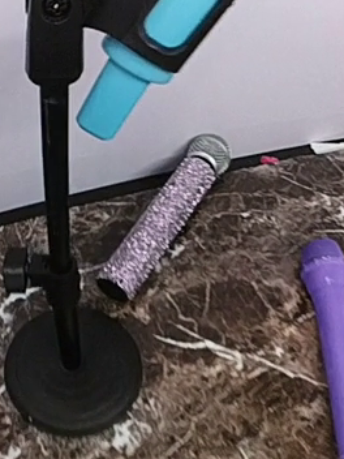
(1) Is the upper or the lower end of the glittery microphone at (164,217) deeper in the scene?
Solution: Upper
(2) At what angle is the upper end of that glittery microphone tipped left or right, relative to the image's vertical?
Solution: Right by 36°
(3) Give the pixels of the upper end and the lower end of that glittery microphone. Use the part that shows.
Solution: (221,139) and (108,296)
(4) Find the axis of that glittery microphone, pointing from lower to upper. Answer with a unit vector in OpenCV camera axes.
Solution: x=0.46, y=-0.66, z=0.60
